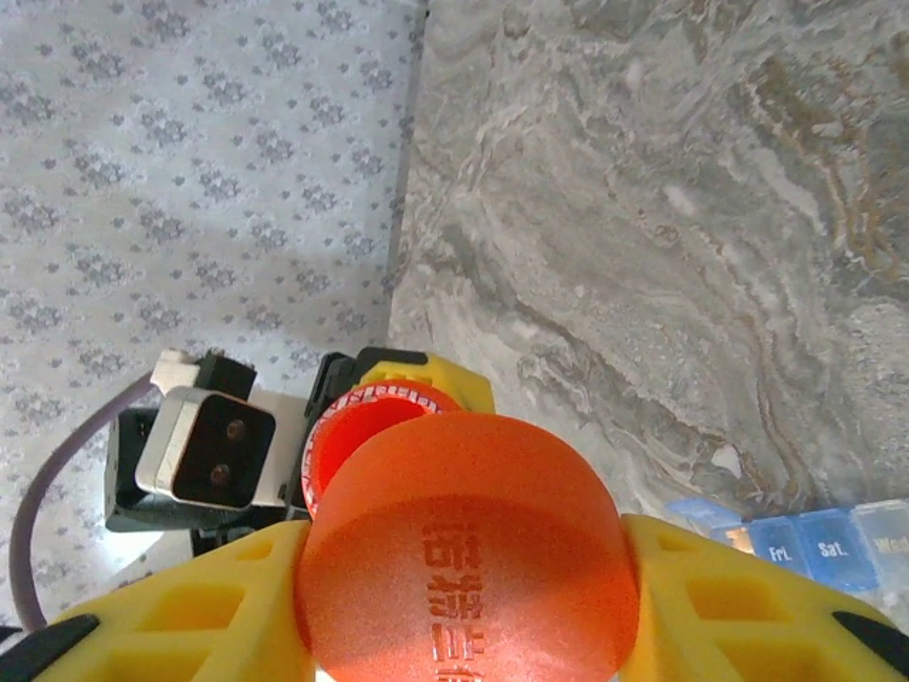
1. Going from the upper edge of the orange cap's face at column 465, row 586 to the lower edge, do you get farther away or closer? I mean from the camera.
farther away
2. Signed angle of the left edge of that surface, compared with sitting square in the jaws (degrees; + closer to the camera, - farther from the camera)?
-2
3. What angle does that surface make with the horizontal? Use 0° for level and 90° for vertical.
57°
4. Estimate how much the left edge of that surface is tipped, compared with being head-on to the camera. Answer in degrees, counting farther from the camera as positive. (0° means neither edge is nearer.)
2
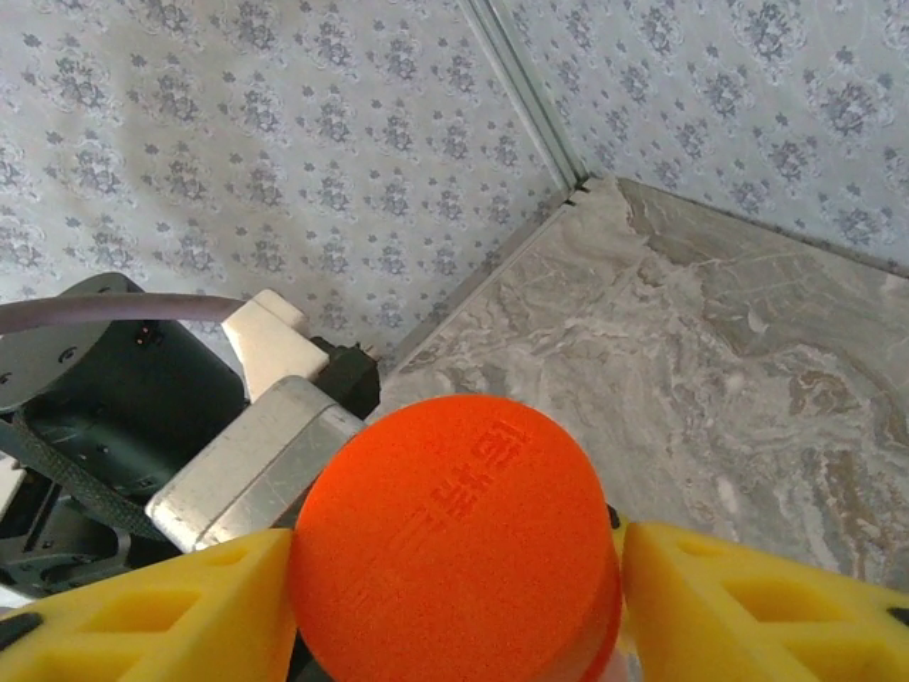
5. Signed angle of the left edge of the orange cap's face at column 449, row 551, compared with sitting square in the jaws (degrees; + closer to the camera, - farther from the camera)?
-5
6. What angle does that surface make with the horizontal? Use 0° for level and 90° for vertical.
26°
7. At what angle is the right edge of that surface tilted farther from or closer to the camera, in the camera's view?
7° closer
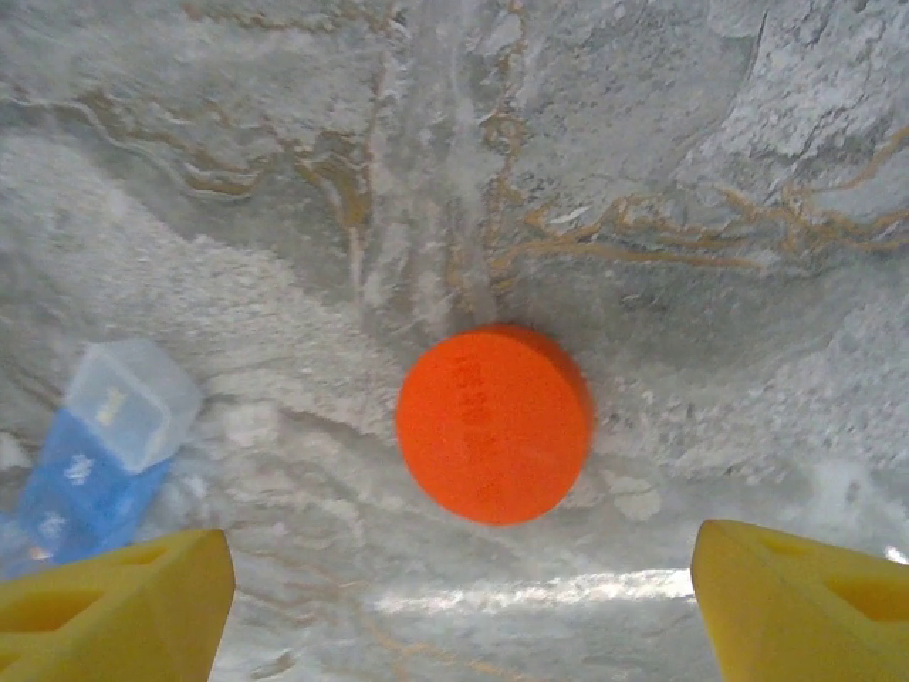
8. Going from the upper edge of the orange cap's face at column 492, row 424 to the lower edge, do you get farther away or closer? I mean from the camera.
farther away
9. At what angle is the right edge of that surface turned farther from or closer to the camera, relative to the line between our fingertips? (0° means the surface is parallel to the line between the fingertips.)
20° closer
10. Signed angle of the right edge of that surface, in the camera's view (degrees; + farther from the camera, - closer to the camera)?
-17
